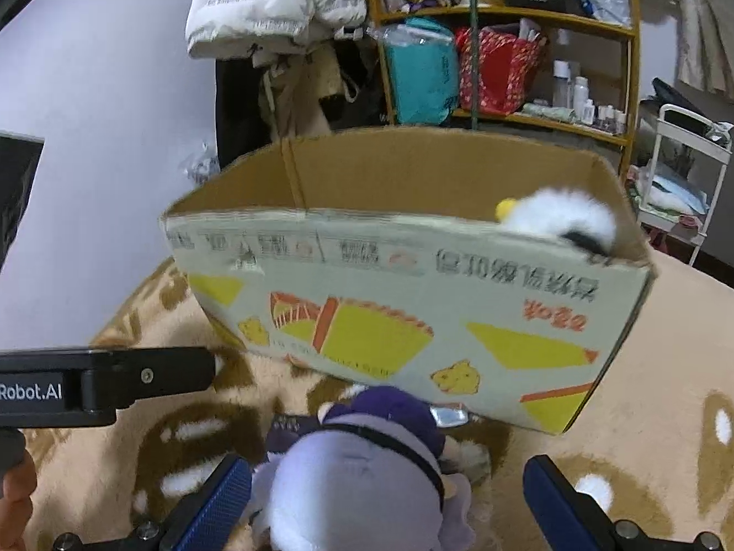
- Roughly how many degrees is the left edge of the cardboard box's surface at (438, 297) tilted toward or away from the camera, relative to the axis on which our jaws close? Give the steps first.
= Normal (right, down, forward): x=-0.40, y=0.60, z=-0.69
Line between the fingertips: x=1.00, y=0.00, z=-0.06
Result: away from the camera by 21°
